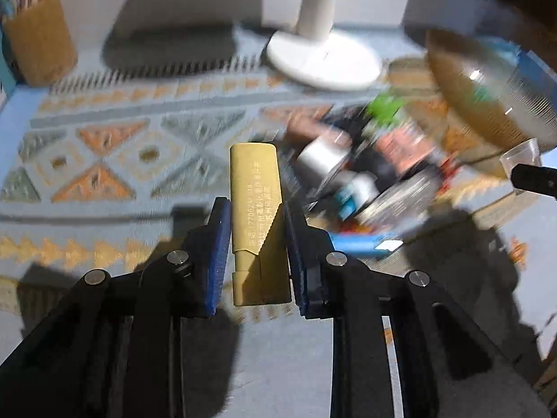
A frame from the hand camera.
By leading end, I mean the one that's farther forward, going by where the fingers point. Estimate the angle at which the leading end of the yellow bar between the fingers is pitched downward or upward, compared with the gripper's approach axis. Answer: 36° upward
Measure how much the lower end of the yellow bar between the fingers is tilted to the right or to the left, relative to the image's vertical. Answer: 5° to the right
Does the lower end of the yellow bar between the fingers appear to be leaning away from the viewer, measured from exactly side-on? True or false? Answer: False
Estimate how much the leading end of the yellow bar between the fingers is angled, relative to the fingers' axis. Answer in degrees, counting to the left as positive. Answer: 5
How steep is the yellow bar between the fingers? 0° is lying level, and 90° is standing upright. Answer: 5°
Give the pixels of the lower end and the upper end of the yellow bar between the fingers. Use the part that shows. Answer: (264, 304) and (250, 142)
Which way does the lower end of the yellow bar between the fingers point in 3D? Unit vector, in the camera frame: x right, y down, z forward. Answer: (0.12, 0.92, -0.38)
